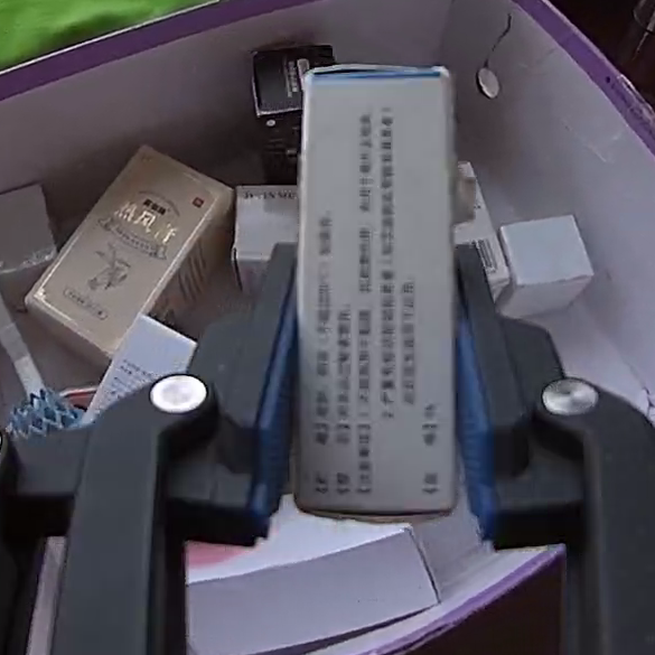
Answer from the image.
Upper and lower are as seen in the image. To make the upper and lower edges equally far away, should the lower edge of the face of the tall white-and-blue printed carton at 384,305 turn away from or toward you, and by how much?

Turn it 8° away from me.

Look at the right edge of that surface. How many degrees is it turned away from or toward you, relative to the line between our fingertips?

3° toward me.

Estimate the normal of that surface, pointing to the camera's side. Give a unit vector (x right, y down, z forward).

x=-0.12, y=-0.11, z=-0.99

